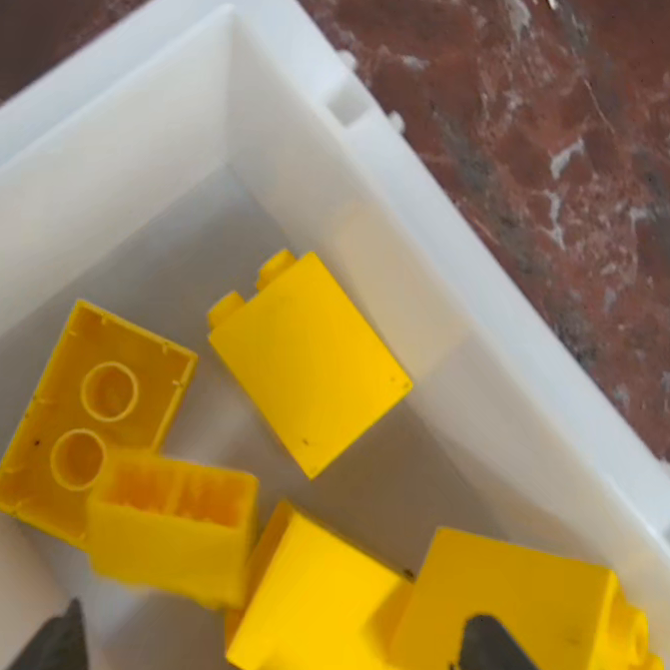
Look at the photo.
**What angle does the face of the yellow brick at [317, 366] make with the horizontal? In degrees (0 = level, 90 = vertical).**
2°.

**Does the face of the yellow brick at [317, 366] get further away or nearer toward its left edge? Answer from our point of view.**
Nearer.

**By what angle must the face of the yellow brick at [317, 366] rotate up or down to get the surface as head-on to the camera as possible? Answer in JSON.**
{"turn": "down", "degrees": 4}

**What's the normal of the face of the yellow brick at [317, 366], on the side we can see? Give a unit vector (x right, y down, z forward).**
(0.19, -0.10, -0.98)

